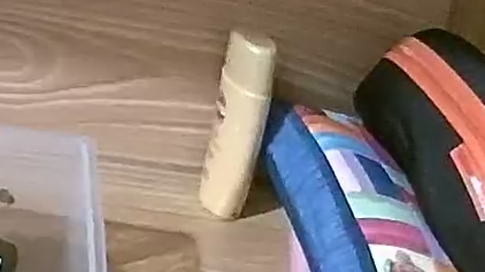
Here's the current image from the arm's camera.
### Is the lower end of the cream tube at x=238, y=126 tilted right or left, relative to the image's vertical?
left

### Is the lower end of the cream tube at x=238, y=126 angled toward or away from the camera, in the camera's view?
away

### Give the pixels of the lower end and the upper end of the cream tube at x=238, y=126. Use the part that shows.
x=216, y=218 and x=255, y=32

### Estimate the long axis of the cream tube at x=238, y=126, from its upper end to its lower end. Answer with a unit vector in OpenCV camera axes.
[-0.24, 0.89, 0.39]

